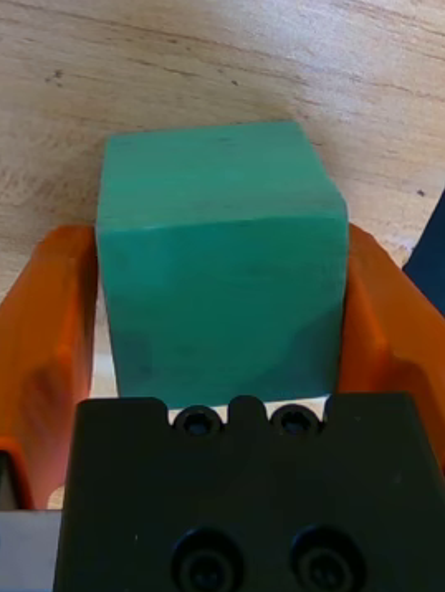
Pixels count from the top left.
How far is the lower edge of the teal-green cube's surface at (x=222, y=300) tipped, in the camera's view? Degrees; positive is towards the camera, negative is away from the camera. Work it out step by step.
Normal (right, down, forward): (0.12, 0.59, -0.80)
Result: -37
